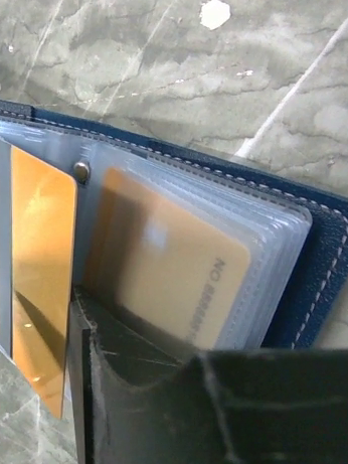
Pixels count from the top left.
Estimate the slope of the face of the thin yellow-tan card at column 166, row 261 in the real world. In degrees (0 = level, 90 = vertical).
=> 5 degrees
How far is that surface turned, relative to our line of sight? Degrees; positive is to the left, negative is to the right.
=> 35
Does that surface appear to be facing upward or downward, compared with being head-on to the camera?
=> Down
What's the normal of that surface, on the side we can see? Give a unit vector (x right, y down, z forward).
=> x=-0.54, y=0.22, z=-0.81
